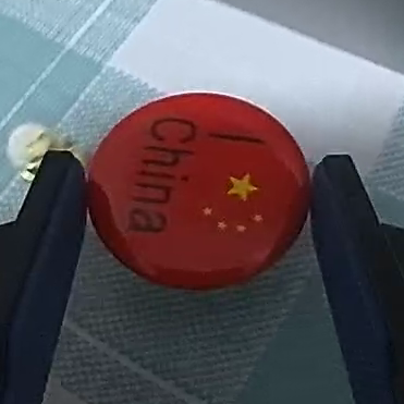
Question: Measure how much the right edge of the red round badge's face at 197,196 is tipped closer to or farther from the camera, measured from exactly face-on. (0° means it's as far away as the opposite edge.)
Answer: 0 deg

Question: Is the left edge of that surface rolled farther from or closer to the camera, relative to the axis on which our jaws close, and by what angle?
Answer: 0 deg

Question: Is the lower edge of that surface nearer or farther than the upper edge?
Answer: nearer

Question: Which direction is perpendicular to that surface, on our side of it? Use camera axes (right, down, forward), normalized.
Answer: [0.01, -0.40, -0.92]

